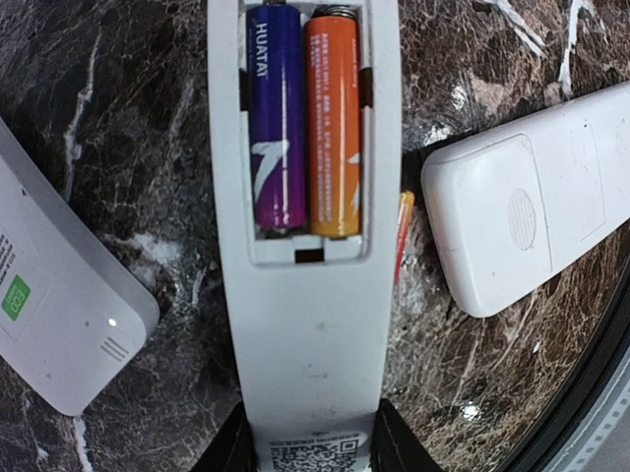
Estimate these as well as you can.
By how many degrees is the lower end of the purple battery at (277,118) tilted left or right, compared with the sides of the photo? 2° right
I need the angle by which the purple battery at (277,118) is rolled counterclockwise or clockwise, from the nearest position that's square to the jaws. 0°
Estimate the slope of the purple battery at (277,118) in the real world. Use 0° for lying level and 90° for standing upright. 6°
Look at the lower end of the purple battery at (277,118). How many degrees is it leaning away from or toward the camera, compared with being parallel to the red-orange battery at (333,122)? 0°
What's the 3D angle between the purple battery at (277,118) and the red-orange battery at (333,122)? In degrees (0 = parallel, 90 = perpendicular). 0°
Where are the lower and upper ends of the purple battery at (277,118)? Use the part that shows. (282,231) and (274,5)
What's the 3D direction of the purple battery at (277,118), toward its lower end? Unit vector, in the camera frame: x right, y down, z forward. x=0.02, y=0.96, z=0.29
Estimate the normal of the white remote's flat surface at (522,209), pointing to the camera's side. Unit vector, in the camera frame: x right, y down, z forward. x=0.13, y=0.19, z=-0.97
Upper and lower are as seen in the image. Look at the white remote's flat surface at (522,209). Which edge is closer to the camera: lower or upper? Upper
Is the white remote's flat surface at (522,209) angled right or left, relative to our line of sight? Right
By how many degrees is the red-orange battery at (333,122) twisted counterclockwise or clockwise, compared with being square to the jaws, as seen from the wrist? 1° counterclockwise
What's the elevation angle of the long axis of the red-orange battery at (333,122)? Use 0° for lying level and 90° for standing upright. 6°
